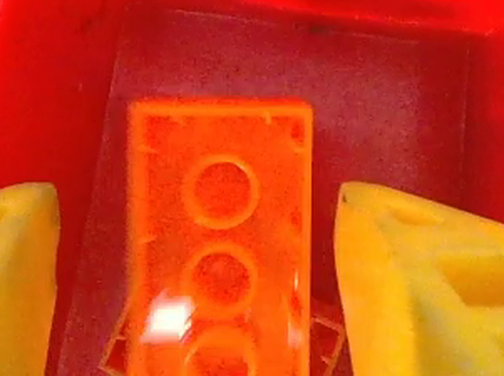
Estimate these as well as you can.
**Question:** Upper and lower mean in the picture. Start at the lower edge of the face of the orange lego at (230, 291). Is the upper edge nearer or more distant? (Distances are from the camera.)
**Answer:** Nearer.

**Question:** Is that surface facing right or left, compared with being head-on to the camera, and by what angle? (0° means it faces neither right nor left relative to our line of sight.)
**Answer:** 2 deg left.

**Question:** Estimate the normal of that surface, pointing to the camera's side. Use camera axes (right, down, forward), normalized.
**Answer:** [0.00, 0.18, -0.98]

